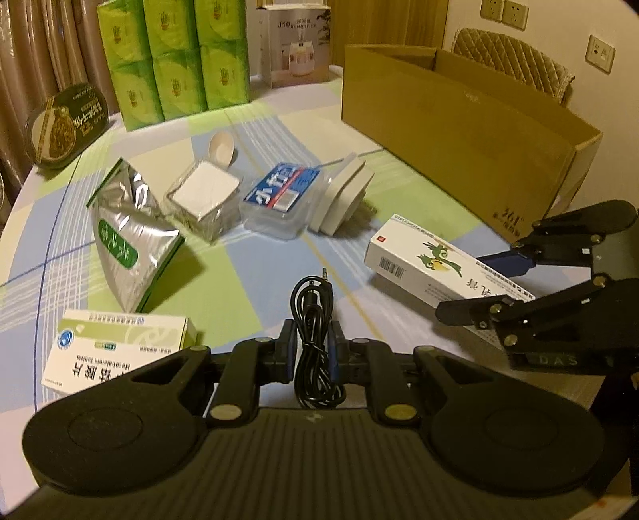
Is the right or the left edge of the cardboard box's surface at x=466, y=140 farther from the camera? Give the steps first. Normal (right, down, forward): [-0.85, 0.41, -0.33]
Result: left
